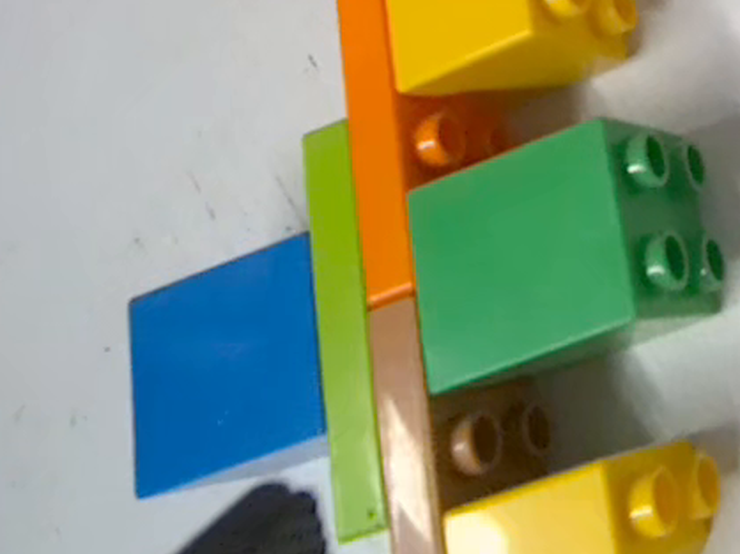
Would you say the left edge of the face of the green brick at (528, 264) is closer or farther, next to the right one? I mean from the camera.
Farther.
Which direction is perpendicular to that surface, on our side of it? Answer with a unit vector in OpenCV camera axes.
[-0.63, -0.04, -0.78]
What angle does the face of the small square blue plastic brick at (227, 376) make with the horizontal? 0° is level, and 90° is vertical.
2 degrees.
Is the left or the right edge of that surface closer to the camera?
The right edge.
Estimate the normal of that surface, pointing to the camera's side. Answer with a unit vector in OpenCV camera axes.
[-0.63, -0.02, -0.77]
